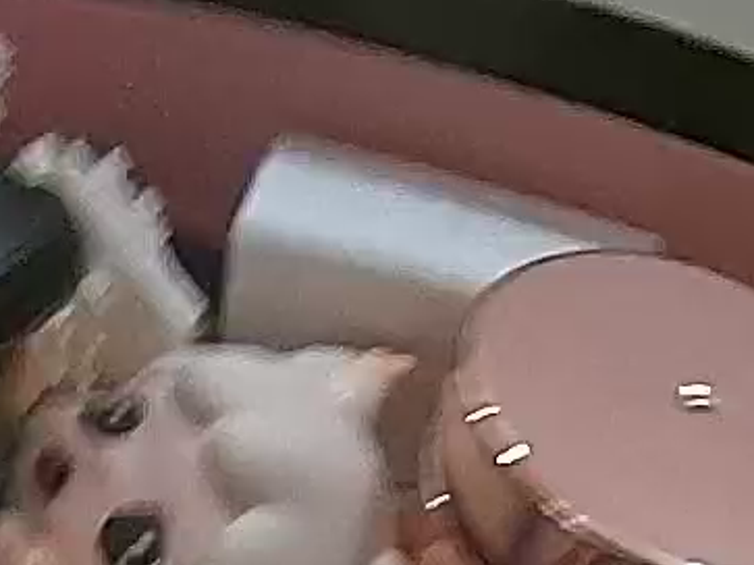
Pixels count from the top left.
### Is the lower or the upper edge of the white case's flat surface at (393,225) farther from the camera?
upper

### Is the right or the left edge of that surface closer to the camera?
left

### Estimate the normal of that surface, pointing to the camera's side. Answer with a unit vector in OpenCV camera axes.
[0.14, -0.70, -0.70]

